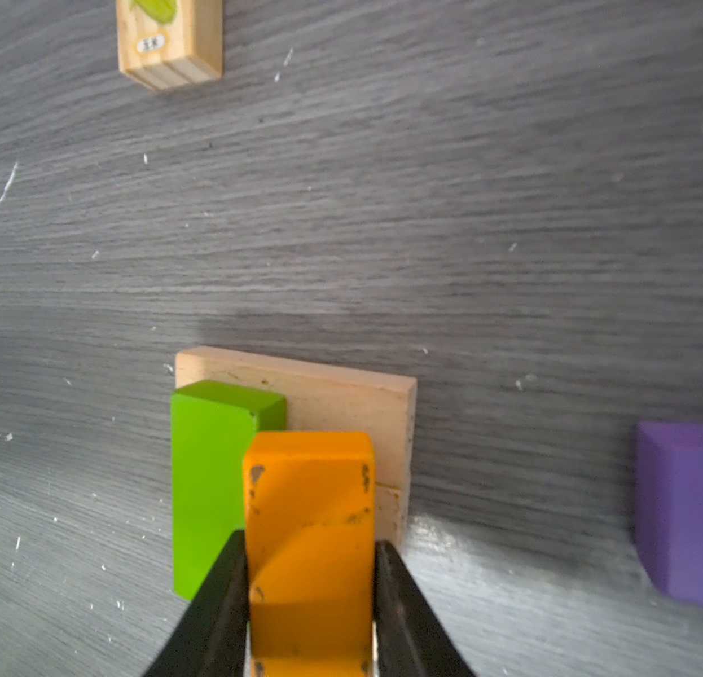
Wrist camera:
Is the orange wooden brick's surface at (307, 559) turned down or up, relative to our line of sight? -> Down.
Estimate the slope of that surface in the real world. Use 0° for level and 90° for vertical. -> 21 degrees.
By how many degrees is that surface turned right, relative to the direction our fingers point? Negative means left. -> -4
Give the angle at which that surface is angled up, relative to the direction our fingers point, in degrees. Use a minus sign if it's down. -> 19
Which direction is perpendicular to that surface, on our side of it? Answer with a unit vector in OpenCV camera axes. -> x=0.04, y=0.12, z=-0.99
